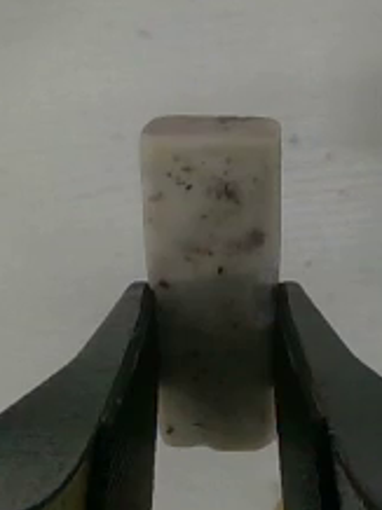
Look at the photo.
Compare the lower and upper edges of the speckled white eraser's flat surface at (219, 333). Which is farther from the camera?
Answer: Lower
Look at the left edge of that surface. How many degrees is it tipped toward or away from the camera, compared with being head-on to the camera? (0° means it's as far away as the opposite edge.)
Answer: 3° away
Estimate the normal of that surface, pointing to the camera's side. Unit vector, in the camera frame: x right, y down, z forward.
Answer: x=-0.07, y=0.43, z=-0.90
